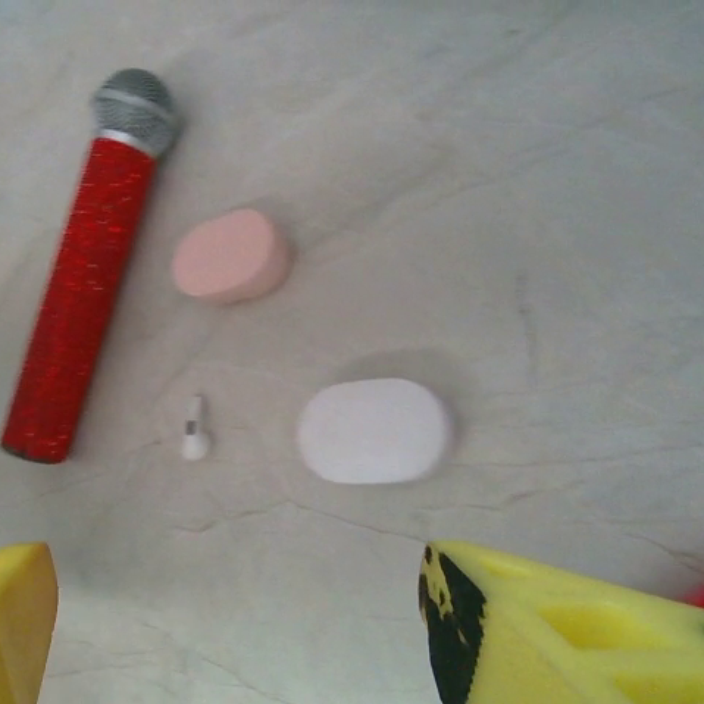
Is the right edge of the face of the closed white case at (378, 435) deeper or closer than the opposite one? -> closer
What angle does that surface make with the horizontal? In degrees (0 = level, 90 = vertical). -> 0 deg
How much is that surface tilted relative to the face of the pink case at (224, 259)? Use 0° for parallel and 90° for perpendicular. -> 0 deg
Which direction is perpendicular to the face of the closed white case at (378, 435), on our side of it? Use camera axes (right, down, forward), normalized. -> (-0.36, -0.21, -0.91)
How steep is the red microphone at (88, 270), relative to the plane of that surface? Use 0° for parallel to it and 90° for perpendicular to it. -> 2 deg
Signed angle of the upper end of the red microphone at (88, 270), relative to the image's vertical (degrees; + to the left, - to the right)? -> -18
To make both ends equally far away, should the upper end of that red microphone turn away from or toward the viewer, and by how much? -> turn it 4 deg toward the viewer
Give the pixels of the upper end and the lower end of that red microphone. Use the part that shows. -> (152, 72) and (29, 460)
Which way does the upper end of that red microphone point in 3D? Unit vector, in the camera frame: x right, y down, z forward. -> (0.29, -0.95, 0.07)
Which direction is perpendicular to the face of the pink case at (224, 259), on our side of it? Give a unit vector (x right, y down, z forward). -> (-0.36, -0.21, -0.91)
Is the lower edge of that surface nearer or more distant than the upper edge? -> nearer
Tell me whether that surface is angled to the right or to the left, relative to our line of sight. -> left
